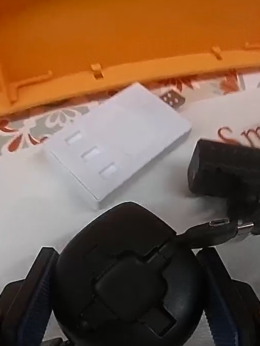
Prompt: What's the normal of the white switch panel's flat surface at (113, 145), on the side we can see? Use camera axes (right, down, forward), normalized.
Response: [0.08, -0.50, -0.86]

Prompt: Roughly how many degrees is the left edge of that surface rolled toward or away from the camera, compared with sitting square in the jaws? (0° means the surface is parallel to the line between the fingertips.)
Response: Toward by 3°

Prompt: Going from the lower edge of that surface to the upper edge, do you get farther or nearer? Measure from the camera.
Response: Farther

